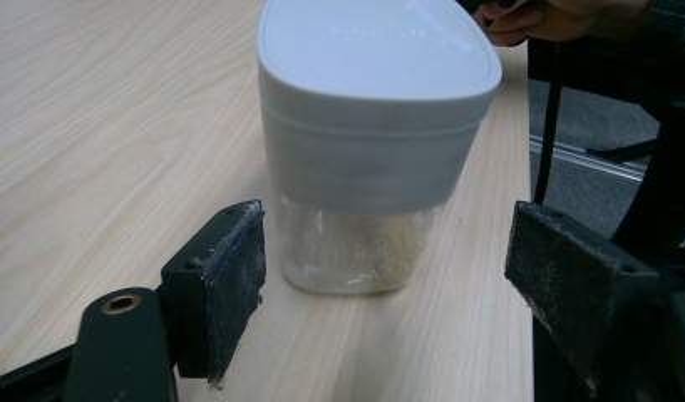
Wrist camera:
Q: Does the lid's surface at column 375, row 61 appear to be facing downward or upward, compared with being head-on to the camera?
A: Upward.
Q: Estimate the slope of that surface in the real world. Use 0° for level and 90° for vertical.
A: 1 degree.
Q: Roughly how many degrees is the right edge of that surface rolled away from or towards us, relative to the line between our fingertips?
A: Away from us by 5 degrees.
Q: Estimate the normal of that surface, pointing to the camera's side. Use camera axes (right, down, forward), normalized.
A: (0.06, -0.63, -0.77)
